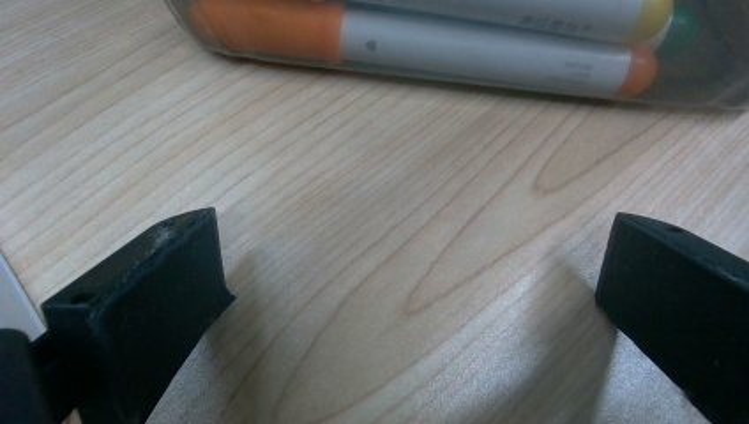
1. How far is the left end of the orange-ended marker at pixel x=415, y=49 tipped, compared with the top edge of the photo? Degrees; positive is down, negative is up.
-6
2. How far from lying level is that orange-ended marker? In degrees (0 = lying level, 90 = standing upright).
0°
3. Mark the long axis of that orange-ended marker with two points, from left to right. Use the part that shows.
x=190, y=26 and x=655, y=75
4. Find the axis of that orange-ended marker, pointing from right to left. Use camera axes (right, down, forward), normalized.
(-0.99, -0.12, 0.04)
